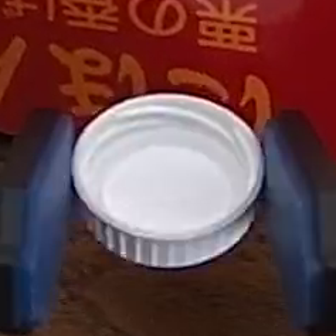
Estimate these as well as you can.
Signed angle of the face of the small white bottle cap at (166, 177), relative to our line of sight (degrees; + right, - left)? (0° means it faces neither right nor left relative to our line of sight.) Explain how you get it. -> Normal (right, down, forward): x=-0.04, y=-0.53, z=-0.85
Result: -3
